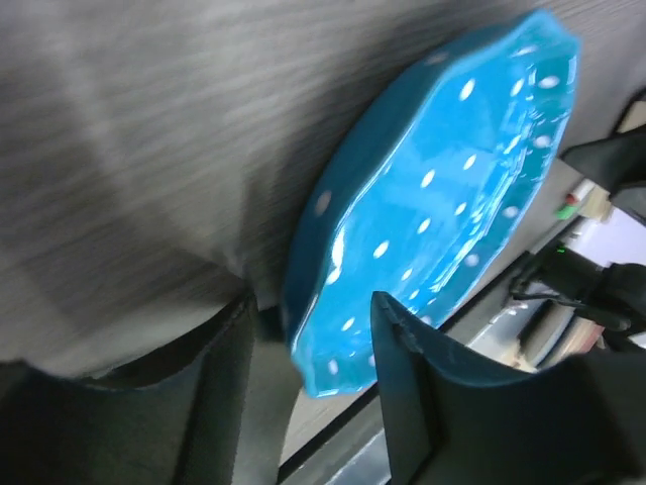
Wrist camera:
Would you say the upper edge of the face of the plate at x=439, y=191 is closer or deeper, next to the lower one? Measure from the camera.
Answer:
closer
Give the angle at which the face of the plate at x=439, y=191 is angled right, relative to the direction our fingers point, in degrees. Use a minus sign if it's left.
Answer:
39
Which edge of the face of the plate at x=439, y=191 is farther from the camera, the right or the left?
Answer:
right
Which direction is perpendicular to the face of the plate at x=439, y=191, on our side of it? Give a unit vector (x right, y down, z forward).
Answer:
(0.63, 0.52, -0.58)
